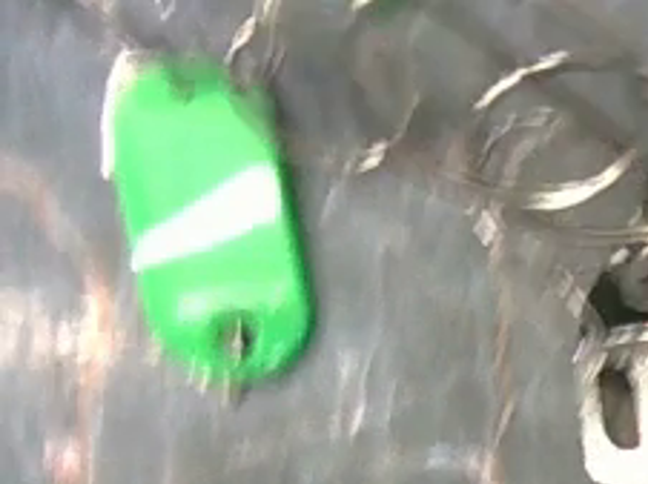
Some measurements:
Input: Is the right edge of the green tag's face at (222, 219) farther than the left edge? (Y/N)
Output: N
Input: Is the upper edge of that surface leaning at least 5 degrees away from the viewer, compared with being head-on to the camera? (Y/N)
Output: Y
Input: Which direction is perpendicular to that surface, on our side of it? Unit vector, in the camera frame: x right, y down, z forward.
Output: (-0.48, -0.31, -0.82)
